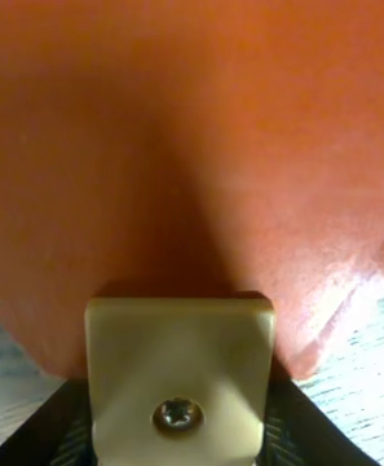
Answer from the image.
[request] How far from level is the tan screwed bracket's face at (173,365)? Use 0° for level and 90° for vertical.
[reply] 2°
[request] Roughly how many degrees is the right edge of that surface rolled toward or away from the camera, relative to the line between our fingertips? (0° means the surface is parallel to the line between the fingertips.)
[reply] 1° away
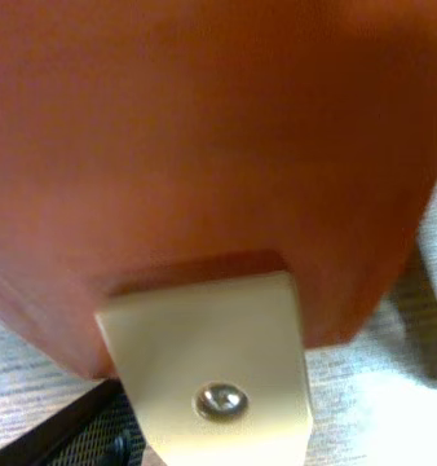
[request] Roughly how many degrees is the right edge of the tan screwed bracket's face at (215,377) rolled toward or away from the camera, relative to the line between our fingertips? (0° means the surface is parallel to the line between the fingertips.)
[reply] 3° away
